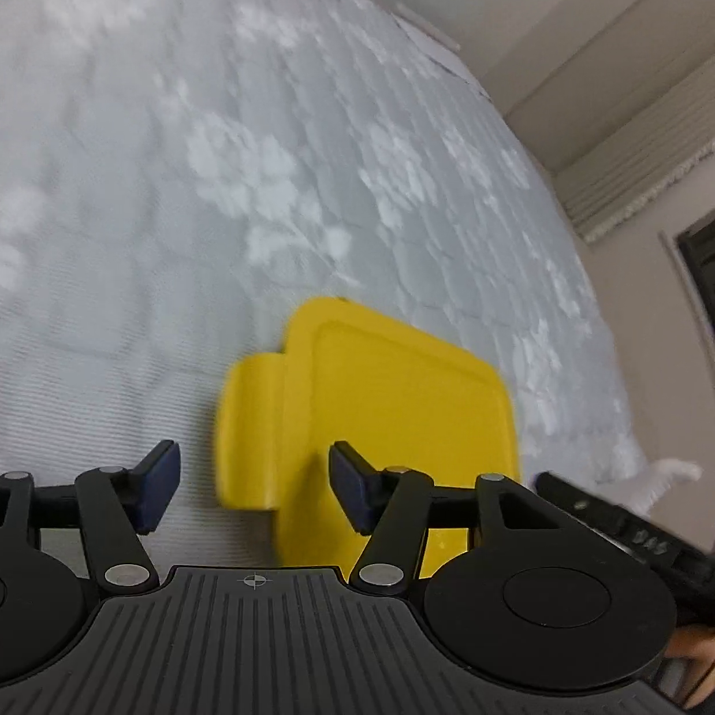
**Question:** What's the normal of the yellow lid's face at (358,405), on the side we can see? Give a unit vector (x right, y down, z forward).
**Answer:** (0.66, -0.35, -0.66)

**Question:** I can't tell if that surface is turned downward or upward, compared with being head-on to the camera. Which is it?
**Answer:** upward

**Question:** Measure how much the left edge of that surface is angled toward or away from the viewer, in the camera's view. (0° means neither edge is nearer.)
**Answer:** toward the viewer by 44°

